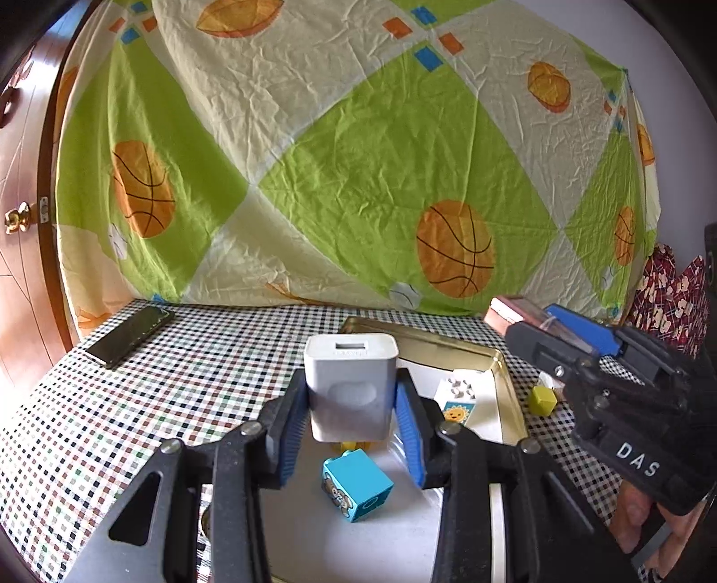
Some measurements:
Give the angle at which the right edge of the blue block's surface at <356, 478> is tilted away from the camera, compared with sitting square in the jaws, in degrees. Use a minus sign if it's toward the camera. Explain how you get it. Normal (right, down, forward): [0.13, -0.94, -0.32]
Line between the fingertips: [1.00, 0.01, 0.04]
Result: 6
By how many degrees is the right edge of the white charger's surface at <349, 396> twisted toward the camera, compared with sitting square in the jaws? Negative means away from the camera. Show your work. Normal (right, down, forward): [0.03, 0.17, -0.98]
Line between the fingertips: [1.00, 0.01, 0.04]
Result: 1
